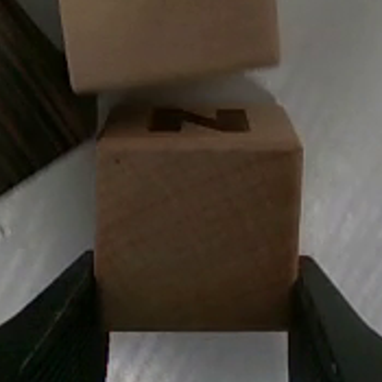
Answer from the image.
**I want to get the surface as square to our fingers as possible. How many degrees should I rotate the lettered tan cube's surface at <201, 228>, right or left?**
turn it 6° left

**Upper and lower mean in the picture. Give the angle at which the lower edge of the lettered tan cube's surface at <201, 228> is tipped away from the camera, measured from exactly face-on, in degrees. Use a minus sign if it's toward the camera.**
19

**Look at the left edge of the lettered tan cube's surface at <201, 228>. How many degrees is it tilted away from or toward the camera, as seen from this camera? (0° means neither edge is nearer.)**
2° toward

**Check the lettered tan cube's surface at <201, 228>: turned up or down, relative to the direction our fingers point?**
up

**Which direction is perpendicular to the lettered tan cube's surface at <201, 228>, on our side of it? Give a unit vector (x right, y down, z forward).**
x=0.02, y=0.28, z=-0.96

